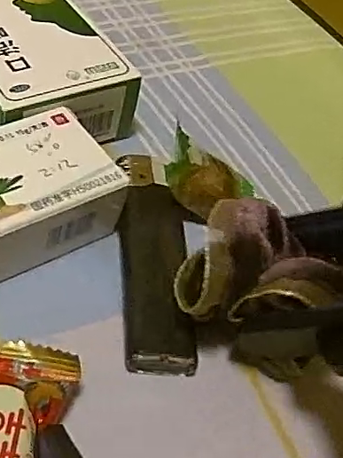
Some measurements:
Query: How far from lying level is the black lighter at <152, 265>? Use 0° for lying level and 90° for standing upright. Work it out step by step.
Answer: Ends: upper <146, 153>; lower <154, 377>
Axis, lower to upper (right, down, forward): [-0.05, -0.81, 0.58]
Up: [0.28, -0.58, -0.76]
Result: 1°
